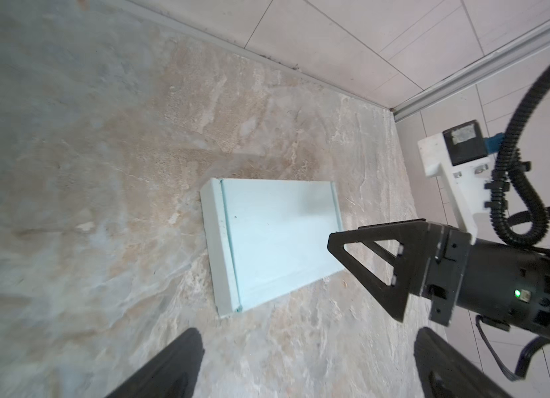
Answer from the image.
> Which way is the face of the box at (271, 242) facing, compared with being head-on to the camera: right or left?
Right.
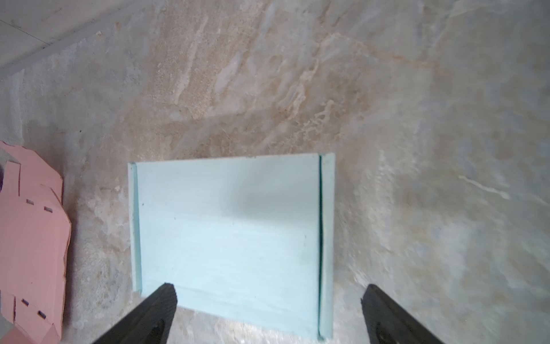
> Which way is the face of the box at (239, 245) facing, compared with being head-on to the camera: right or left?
Left.
